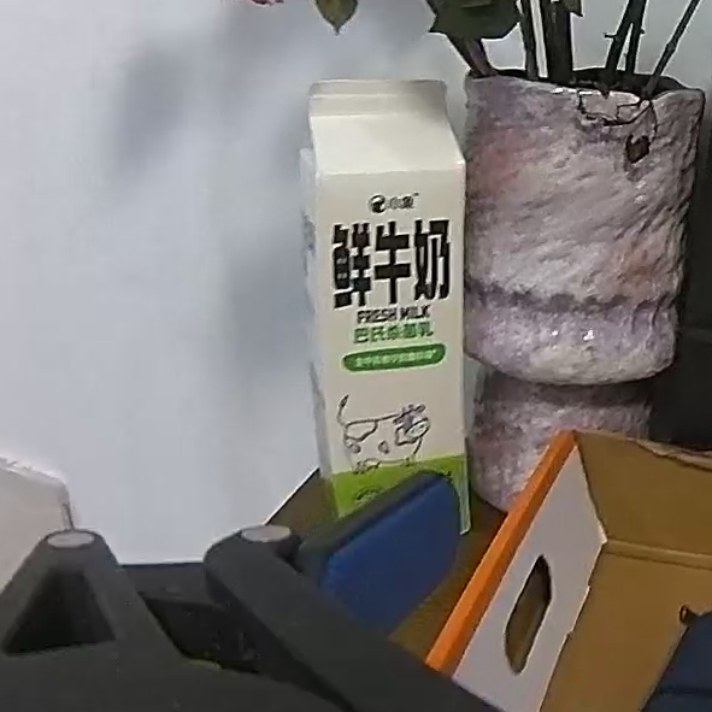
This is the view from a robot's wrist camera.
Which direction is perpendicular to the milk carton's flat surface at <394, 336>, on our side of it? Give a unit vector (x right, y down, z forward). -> (0.16, 0.35, -0.92)
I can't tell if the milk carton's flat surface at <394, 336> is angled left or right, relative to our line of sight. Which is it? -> right
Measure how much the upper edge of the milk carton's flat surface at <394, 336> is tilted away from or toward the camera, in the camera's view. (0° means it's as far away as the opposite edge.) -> toward the camera by 20°
